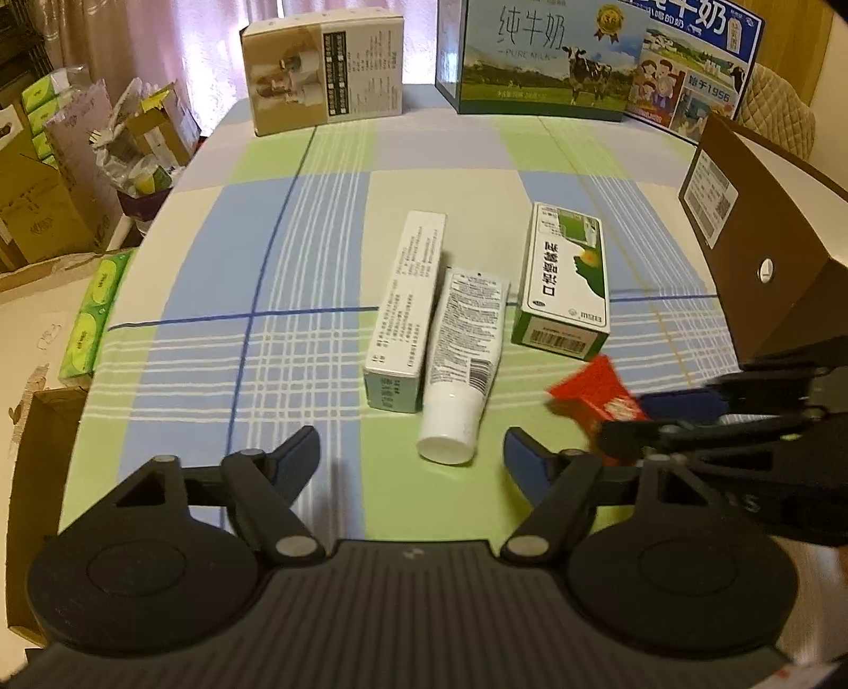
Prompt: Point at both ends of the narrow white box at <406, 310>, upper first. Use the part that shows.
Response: <428, 211> and <385, 410>

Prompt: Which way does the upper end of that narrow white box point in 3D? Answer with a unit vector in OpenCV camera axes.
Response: x=0.14, y=-0.82, z=0.55

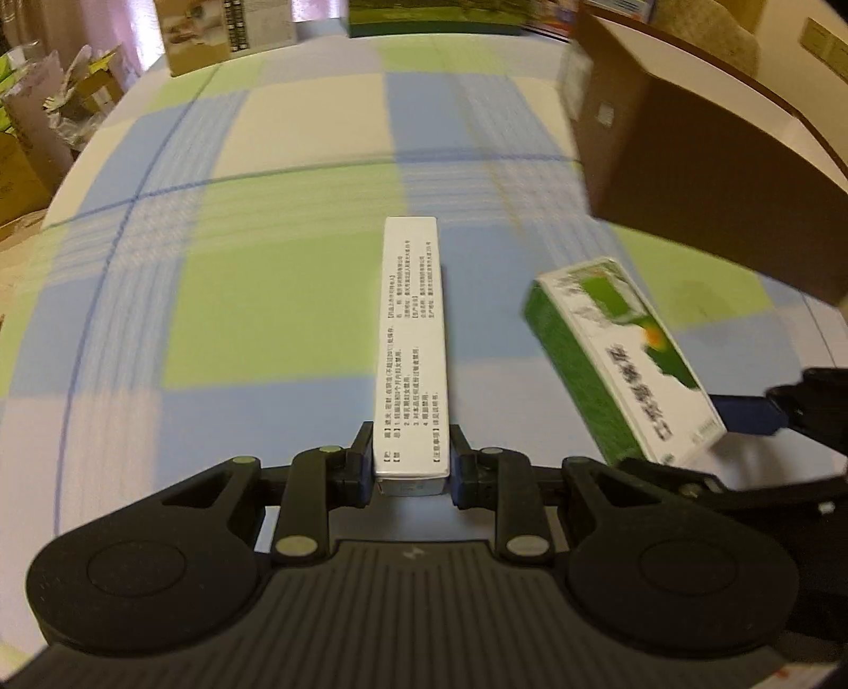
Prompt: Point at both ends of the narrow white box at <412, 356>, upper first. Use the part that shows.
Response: <411, 217> and <413, 495>

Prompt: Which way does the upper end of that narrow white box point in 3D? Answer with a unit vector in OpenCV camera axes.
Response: x=-0.02, y=-0.85, z=0.52

